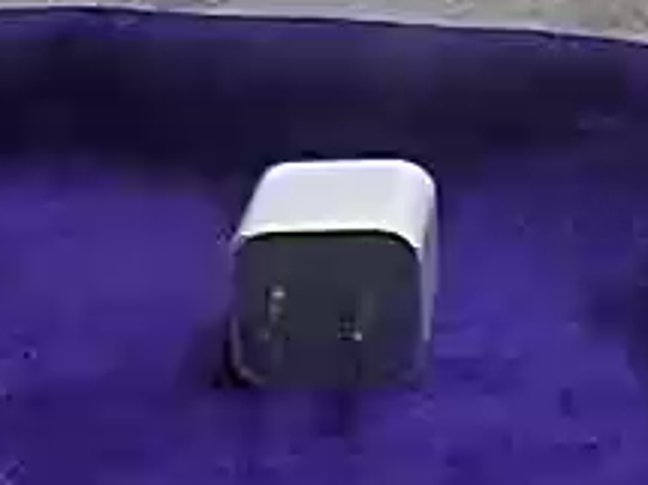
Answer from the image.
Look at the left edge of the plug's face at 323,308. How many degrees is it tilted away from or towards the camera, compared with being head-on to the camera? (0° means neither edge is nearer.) 9° away from the camera.
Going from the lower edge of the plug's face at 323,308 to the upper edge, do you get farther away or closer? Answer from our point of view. Closer.
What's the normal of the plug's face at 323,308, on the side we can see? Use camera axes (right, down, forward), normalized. [-0.14, 0.28, -0.95]
